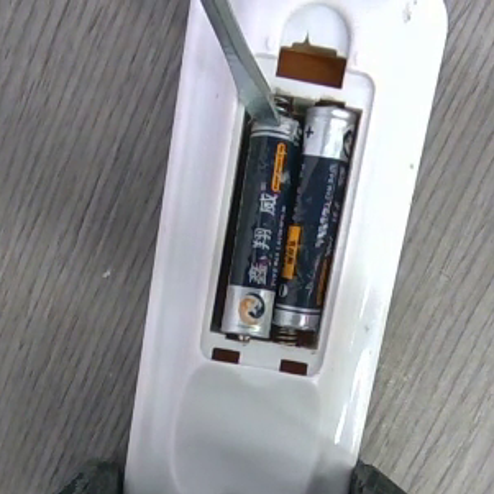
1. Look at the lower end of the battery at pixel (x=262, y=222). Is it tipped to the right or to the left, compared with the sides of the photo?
Left
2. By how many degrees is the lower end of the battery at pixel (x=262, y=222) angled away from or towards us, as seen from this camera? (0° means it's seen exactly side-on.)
3 degrees towards
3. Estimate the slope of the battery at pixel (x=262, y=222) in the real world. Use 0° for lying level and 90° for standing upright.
1 degree
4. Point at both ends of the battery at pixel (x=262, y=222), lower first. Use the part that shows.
(x=244, y=337) and (x=282, y=96)
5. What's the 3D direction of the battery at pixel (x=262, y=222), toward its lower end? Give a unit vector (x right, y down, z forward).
(-0.15, 0.99, 0.00)
